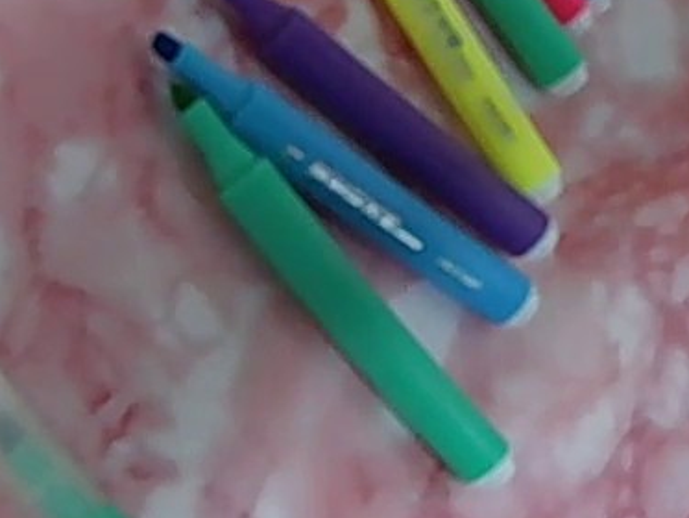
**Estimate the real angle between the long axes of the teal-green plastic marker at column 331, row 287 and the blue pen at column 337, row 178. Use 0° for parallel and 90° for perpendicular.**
19 degrees

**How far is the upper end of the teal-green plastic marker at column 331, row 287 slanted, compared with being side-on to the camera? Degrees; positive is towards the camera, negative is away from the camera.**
12

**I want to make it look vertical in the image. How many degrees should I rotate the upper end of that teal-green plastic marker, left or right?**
Turn it 40 degrees right

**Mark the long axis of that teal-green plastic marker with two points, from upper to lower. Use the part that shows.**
column 174, row 87 and column 501, row 480

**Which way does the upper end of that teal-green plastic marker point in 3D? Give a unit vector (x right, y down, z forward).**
(-0.63, -0.75, -0.19)

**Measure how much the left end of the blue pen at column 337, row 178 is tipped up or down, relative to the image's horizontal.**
38 degrees up

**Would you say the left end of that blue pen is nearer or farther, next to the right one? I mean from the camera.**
Nearer

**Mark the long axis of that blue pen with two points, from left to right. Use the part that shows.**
column 156, row 33 and column 527, row 318

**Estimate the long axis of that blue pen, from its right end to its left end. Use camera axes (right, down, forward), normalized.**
(-0.76, -0.52, -0.39)

